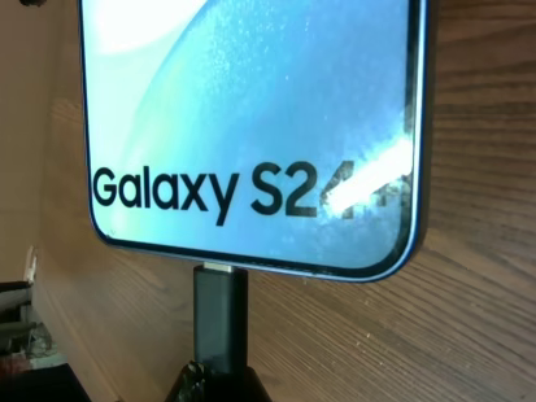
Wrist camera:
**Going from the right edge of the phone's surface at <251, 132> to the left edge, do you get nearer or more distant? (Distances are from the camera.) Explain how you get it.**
Normal (right, down, forward): (-0.49, 0.07, -0.87)
Result: More distant.

